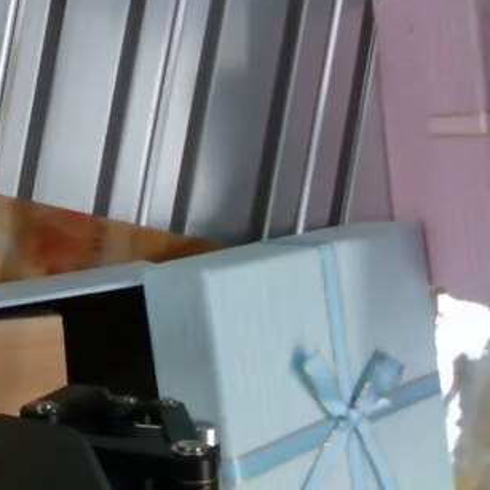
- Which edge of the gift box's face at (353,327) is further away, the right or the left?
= the right edge
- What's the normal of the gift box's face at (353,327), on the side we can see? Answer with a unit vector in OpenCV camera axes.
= x=0.75, y=-0.03, z=-0.66
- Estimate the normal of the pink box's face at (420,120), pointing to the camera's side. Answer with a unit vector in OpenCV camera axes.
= x=-0.94, y=0.09, z=-0.32
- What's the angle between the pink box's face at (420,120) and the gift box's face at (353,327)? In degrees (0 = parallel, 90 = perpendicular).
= 60 deg
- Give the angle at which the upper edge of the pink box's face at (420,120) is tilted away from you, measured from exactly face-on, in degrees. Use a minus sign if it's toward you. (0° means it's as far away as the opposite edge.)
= -7
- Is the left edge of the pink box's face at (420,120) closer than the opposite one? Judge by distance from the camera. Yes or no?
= no
